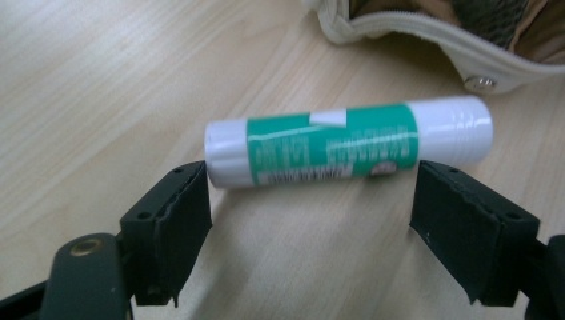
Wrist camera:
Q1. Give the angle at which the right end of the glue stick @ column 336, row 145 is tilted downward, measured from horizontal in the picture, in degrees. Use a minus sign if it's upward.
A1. -7

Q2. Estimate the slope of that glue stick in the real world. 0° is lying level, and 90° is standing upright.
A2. 1°

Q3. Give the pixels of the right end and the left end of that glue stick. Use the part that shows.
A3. column 492, row 126 and column 205, row 161

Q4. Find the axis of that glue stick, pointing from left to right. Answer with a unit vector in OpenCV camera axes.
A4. x=0.99, y=-0.12, z=0.00

